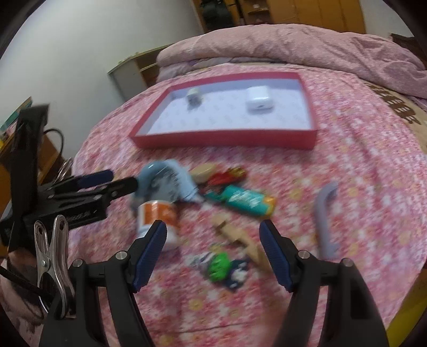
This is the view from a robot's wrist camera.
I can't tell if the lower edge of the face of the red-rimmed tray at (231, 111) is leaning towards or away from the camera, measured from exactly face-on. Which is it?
Towards.

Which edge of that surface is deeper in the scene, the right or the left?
Left.

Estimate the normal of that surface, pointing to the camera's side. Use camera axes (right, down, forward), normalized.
(-0.28, -0.55, -0.79)

